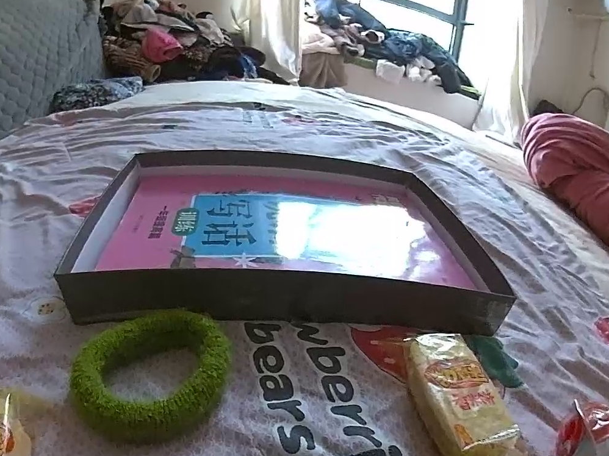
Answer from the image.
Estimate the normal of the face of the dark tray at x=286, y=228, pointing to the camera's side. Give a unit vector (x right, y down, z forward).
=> x=0.14, y=-0.88, z=-0.45
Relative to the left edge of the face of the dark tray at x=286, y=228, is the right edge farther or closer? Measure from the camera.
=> Farther.
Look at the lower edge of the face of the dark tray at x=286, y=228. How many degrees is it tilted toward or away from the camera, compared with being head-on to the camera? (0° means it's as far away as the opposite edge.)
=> Toward by 62°.
